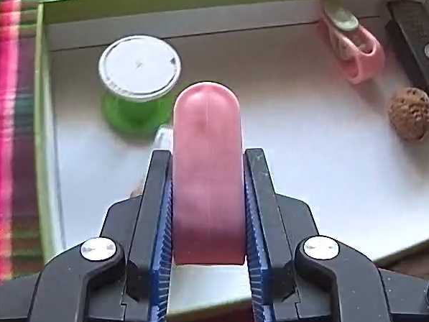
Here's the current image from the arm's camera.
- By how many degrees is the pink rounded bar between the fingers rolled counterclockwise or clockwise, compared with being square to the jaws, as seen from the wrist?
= Counterclockwise by 2 degrees.
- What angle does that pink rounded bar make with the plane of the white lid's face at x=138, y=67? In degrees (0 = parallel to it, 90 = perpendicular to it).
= 14 degrees.
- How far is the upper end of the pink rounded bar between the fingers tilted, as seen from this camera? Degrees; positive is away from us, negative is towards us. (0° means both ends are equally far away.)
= 11
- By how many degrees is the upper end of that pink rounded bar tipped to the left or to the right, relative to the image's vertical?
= To the left by 2 degrees.
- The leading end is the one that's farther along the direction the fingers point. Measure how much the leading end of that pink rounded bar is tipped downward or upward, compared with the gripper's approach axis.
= Upward by 48 degrees.
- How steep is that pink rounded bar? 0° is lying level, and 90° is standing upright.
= 15 degrees.
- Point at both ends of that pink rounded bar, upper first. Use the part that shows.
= x=206, y=82 and x=211, y=264
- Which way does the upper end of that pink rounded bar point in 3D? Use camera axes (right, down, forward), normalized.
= (-0.04, -0.98, 0.21)
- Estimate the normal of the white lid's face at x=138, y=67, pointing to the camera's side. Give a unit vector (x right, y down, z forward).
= (0.13, -0.45, -0.88)
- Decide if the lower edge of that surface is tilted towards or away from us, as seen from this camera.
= Towards us.
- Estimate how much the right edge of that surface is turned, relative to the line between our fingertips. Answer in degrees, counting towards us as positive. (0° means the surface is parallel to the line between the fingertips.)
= -6
